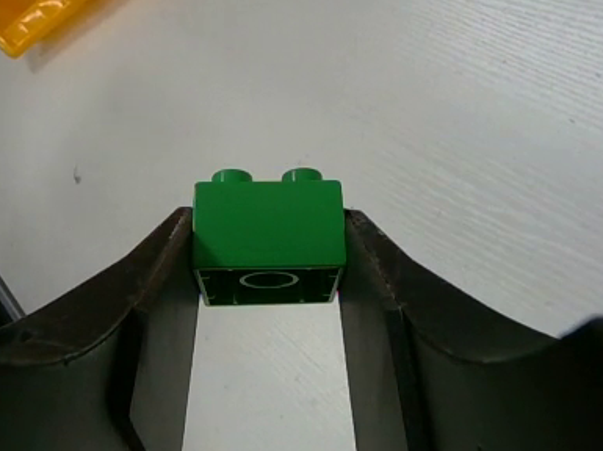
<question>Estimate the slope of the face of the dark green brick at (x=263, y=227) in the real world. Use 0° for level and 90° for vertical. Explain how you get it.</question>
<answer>Normal (right, down, forward): [0.03, -0.30, -0.95]
Up: [-0.58, -0.08, -0.81]
Result: 39°</answer>
